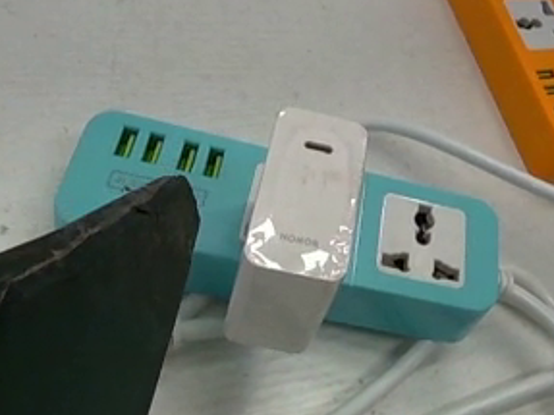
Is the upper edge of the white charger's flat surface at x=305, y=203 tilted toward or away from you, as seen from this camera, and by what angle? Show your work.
Normal (right, down, forward): [0.16, -0.49, -0.86]
Result: 30° away
